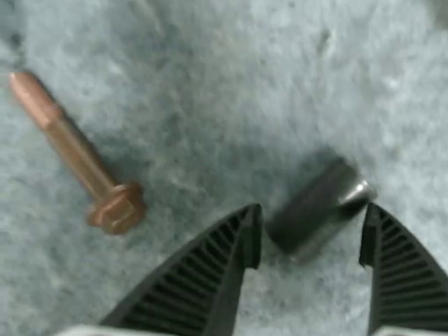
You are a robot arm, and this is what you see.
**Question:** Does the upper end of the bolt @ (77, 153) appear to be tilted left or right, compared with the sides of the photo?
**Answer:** Left

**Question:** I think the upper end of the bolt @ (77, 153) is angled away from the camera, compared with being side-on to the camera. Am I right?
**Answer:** Yes

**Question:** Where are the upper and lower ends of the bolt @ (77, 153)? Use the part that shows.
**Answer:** (16, 70) and (132, 227)

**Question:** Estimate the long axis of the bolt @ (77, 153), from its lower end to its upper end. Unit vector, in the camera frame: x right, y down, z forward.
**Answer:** x=-0.62, y=-0.72, z=0.32

